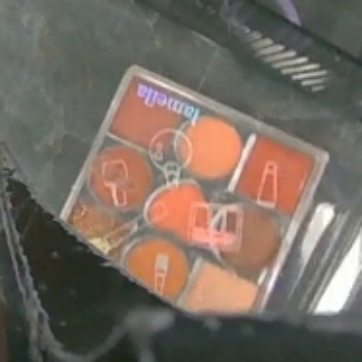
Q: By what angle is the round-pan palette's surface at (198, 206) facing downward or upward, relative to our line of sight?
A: 1° down
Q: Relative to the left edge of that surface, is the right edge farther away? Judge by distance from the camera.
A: Yes
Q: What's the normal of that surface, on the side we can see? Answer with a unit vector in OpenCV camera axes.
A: (0.20, 0.00, -0.98)
